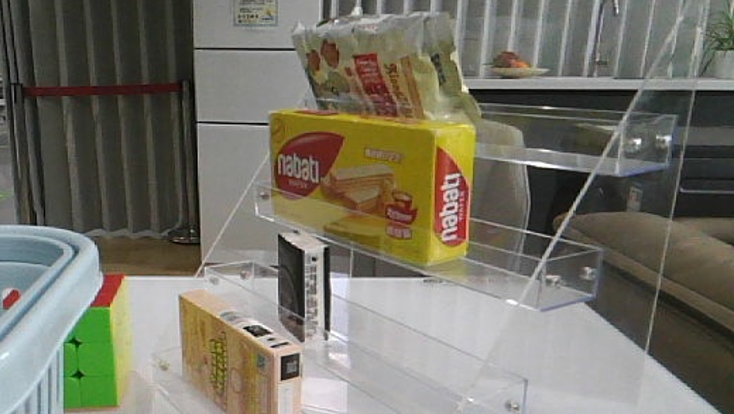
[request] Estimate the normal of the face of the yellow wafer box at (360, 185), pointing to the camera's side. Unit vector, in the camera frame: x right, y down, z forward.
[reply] (-0.75, 0.16, -0.64)
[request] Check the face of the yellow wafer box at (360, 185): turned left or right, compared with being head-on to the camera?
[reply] left
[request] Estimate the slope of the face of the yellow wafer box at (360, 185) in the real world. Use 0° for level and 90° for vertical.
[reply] 87°
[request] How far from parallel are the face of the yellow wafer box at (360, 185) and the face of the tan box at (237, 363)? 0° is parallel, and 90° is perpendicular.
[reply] 3°
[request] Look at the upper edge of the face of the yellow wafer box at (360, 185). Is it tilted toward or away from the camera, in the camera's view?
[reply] toward the camera
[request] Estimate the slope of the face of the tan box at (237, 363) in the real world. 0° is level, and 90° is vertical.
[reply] 89°
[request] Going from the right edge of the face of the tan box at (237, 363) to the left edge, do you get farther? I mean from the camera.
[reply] yes
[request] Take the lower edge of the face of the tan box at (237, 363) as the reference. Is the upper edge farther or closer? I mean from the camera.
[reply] closer
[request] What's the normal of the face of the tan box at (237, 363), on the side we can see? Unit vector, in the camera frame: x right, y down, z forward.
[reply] (-0.77, 0.11, -0.63)
